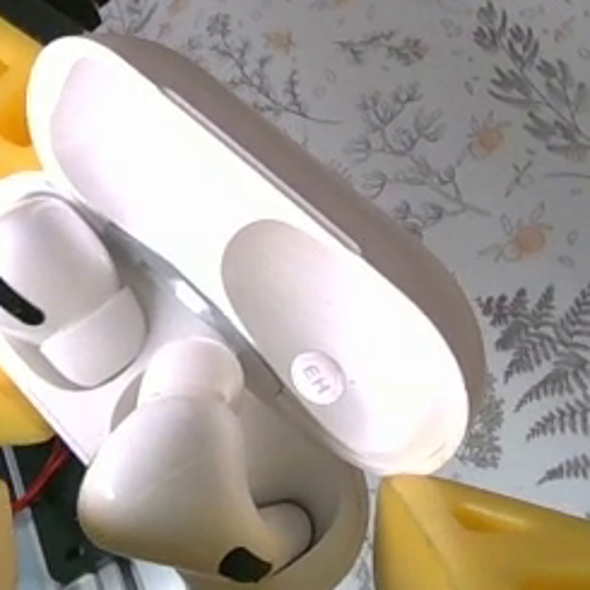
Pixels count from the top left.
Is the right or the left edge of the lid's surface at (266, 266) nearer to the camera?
The right edge

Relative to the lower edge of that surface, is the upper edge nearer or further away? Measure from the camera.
Nearer

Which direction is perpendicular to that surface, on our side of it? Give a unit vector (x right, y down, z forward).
(-0.53, 0.40, -0.75)

